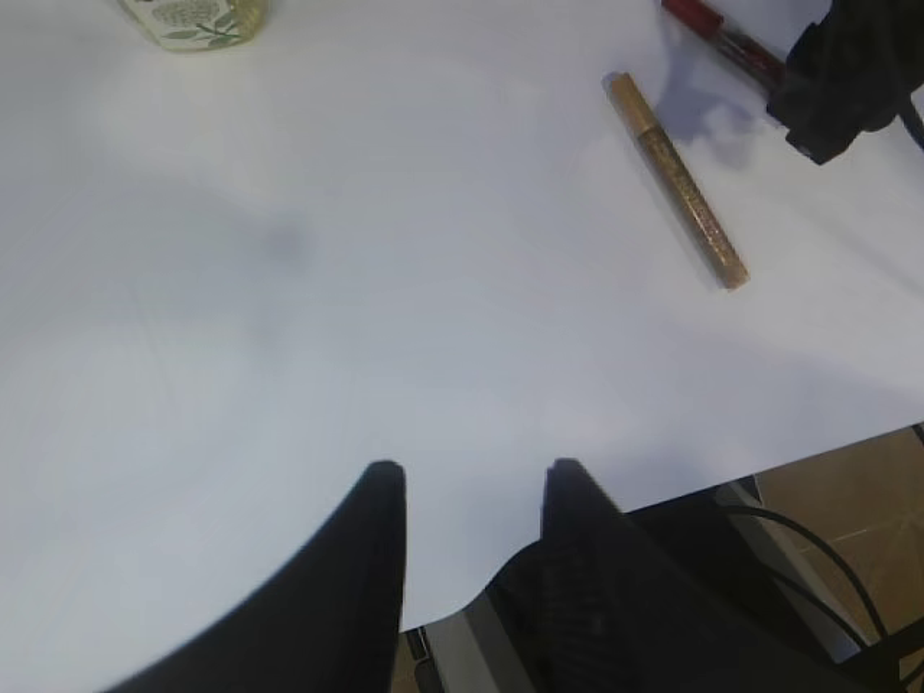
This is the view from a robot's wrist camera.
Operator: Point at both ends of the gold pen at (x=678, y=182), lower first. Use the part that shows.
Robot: (x=741, y=285) and (x=615, y=77)
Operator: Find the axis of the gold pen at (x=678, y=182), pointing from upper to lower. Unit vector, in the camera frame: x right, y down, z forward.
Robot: [0.54, 0.84, 0.09]
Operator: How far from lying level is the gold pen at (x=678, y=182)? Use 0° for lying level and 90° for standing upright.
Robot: 0 deg
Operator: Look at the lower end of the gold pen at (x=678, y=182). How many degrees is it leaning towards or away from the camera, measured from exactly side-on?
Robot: away by 3 deg
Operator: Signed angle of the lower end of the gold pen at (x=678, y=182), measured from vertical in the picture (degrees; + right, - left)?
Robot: 31
